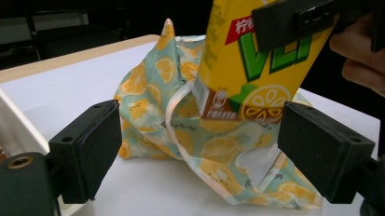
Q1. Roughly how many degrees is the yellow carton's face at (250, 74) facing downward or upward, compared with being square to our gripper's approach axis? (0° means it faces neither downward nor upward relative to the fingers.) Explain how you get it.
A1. Normal (right, down, forward): x=0.09, y=0.52, z=-0.85
Fingers: x=-0.02, y=-0.28, z=0.96
Result: 15 degrees down

